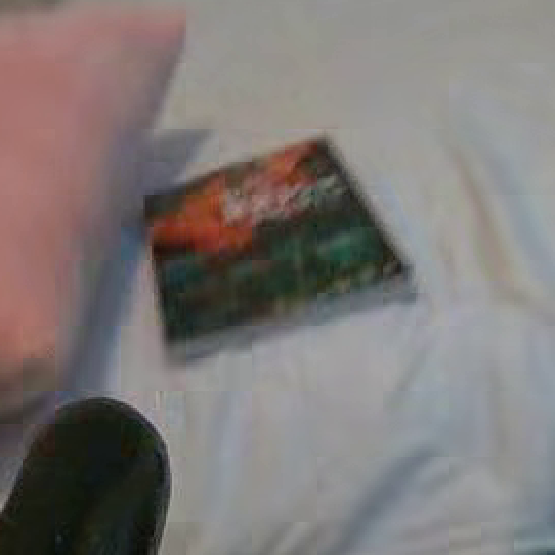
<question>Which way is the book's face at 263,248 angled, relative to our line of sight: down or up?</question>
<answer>Up</answer>
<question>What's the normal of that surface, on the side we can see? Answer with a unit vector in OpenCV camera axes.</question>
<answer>[-0.23, -0.82, -0.52]</answer>
